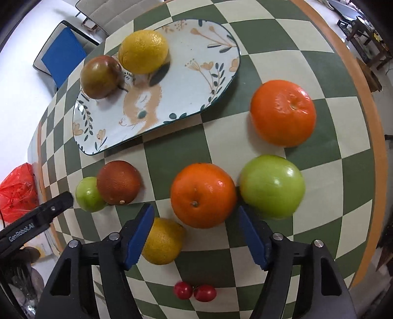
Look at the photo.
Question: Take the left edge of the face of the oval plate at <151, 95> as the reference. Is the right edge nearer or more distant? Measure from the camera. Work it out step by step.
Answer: Normal (right, down, forward): x=-0.28, y=-0.01, z=-0.96
Result: nearer

